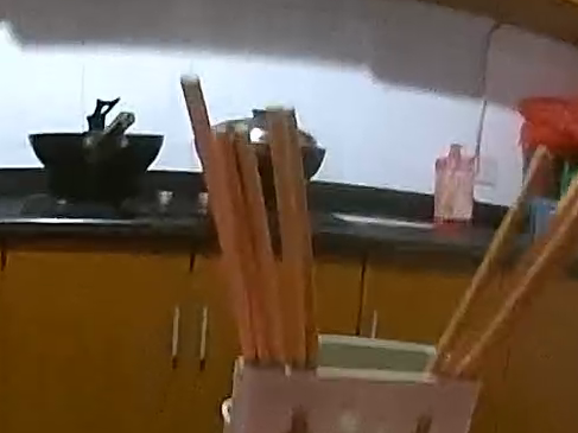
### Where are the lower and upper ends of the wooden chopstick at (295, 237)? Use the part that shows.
(302, 368) and (282, 107)

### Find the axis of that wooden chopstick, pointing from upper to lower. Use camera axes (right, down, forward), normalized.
x=0.06, y=0.90, z=0.43

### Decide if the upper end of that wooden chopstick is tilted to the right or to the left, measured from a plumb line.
left

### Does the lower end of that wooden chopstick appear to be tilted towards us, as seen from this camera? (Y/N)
N

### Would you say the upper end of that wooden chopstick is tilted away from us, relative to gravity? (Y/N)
N

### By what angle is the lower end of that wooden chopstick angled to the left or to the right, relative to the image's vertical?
right by 4°

